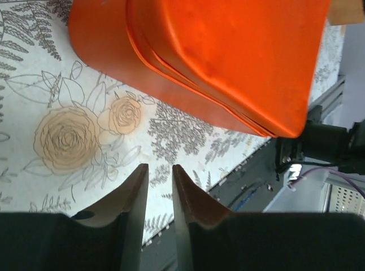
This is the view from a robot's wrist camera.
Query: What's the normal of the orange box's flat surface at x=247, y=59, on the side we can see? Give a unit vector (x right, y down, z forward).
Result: [0.75, 0.11, -0.65]
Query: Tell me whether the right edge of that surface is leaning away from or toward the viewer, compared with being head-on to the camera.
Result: Away from the viewer.
